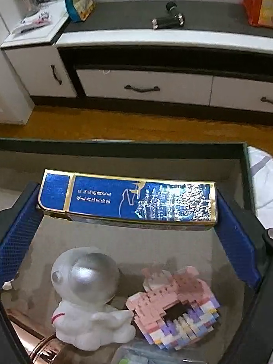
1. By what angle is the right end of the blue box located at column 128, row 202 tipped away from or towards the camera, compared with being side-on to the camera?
5° towards.
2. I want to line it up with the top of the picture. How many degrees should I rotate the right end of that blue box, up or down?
Turn it 7° up.
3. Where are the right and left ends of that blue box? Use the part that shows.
column 217, row 209 and column 39, row 188
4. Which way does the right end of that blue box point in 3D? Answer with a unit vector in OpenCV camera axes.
[0.99, 0.11, -0.05]
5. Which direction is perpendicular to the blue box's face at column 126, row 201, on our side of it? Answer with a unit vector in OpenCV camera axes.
[0.00, -0.41, -0.91]
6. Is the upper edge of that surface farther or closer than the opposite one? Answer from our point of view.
Farther.
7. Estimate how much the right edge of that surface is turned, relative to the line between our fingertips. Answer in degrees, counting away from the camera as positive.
-3
